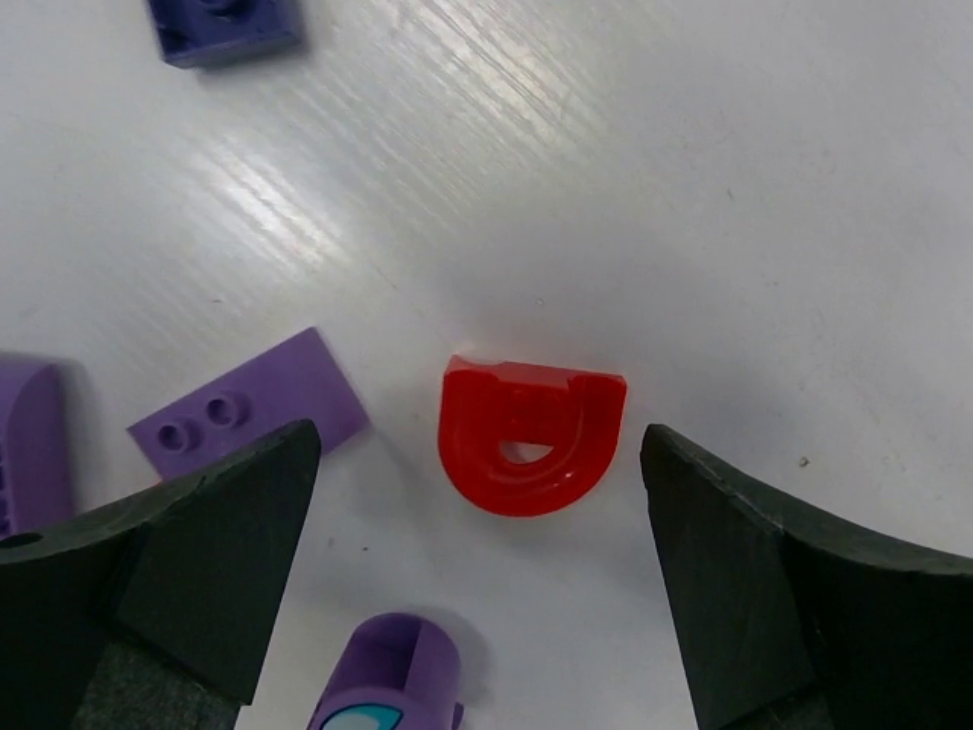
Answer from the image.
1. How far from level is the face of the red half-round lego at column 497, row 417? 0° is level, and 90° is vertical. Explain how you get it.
Normal (right, down, forward): x=0.08, y=0.31, z=-0.95
Up: x=-0.08, y=0.27, z=-0.96
Result: 10°.
